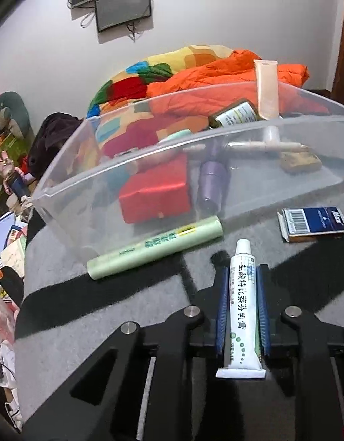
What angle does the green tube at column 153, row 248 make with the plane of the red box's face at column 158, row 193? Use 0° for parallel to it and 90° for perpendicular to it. 0°
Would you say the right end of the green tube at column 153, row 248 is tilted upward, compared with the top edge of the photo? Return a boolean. True
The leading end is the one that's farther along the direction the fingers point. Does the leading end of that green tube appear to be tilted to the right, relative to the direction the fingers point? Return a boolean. True
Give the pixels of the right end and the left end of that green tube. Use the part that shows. column 220, row 223 and column 88, row 273
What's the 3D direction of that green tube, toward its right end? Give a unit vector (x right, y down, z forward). [0.94, -0.34, -0.05]
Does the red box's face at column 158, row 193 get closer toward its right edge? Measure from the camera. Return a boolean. False
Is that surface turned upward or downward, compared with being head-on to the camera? Downward
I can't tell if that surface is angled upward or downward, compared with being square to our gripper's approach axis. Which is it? Downward
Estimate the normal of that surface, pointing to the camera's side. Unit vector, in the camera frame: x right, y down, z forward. [0.20, 0.69, -0.70]
